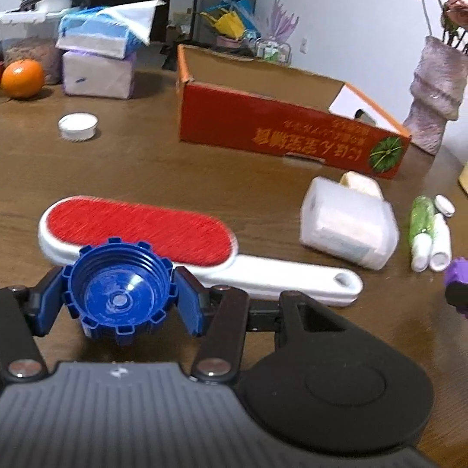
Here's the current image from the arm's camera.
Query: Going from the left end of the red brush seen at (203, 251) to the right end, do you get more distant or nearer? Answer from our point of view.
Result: more distant
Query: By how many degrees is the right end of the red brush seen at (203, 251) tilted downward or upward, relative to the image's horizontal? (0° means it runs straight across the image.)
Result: downward by 18°
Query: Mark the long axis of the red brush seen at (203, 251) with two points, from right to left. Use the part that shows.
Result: (359, 297) and (46, 198)
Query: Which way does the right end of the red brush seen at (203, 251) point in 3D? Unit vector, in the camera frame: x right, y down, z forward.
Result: (0.93, 0.30, 0.19)
